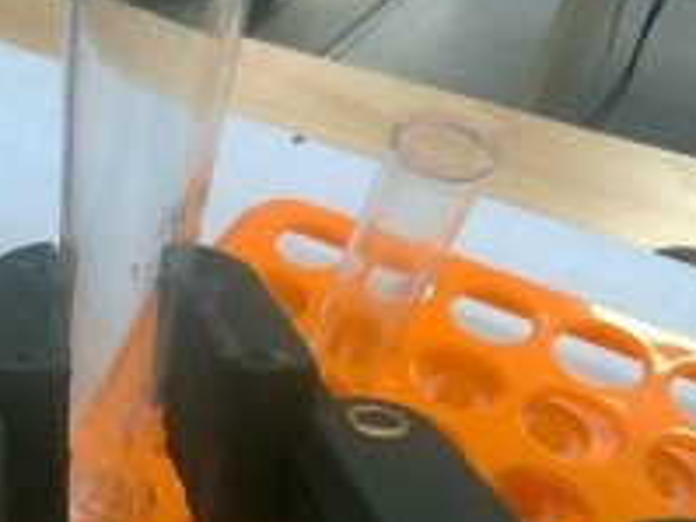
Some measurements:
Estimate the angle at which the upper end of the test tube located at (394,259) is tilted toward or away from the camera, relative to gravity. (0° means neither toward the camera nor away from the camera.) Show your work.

Ends: upper (452,115); lower (339,392)
Axis, lower to upper (right, down, forward): [0.21, -0.68, -0.70]
Up: [0.18, -0.73, -0.65]
Result: 4 degrees toward

